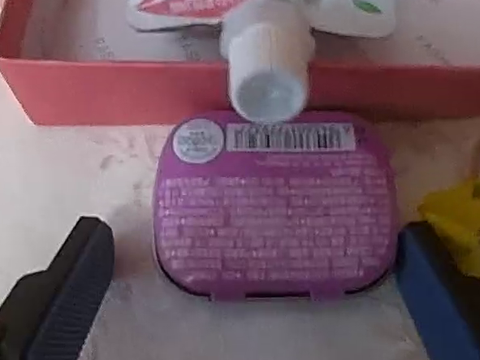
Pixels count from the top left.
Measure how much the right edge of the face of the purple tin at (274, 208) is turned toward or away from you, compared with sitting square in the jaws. 1 degree toward me
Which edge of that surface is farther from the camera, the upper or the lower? the upper edge
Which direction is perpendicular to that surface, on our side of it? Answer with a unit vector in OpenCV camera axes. [-0.03, -0.37, -0.93]
